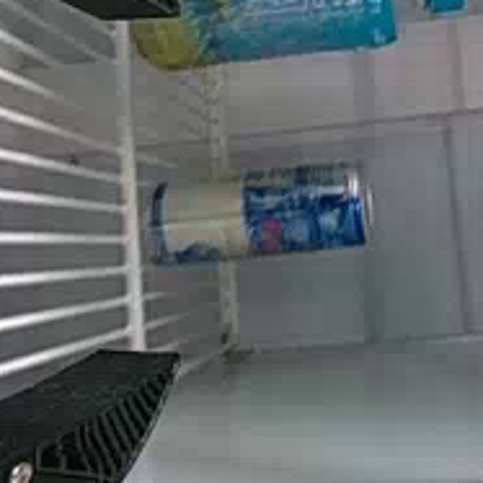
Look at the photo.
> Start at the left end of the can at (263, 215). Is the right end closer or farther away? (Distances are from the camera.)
closer
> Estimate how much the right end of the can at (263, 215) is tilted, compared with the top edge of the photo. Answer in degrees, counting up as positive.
8
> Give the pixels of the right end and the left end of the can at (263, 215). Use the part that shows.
(370, 201) and (147, 231)
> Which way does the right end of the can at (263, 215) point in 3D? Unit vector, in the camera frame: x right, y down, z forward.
[0.95, -0.12, -0.29]
